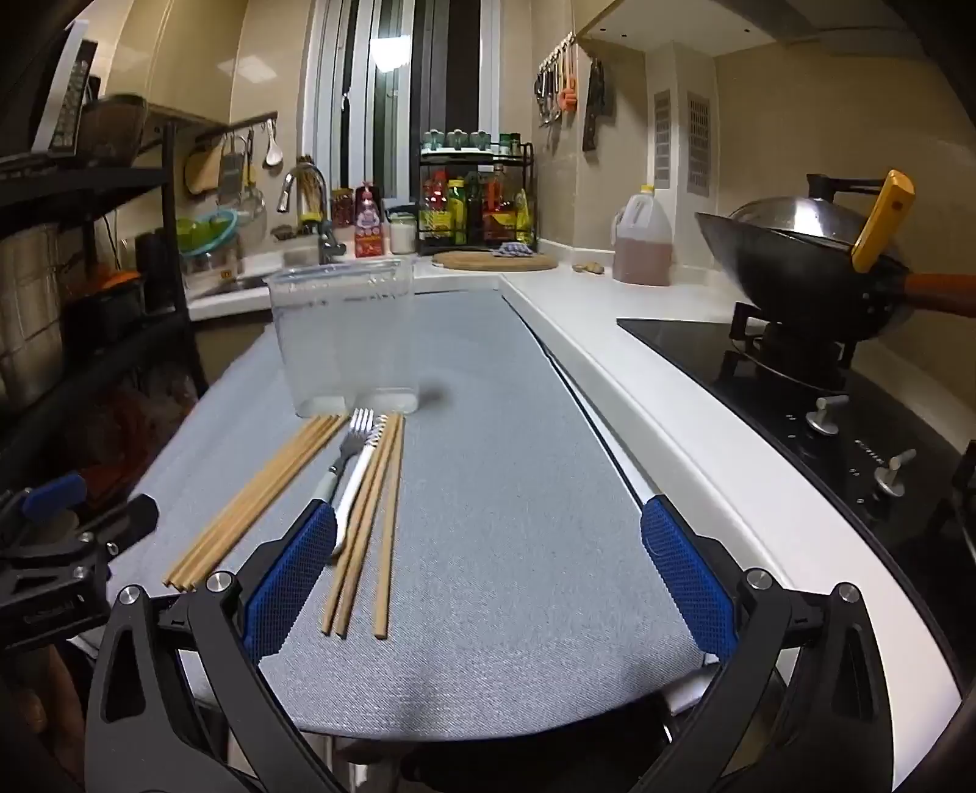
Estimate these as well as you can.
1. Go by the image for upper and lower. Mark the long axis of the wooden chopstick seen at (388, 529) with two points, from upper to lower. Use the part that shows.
(402, 419) and (380, 639)
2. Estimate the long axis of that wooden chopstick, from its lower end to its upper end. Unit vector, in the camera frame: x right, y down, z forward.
[-0.12, -0.46, 0.88]
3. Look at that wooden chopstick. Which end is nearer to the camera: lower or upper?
The lower end.
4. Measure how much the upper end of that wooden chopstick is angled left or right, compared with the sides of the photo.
6 degrees right.
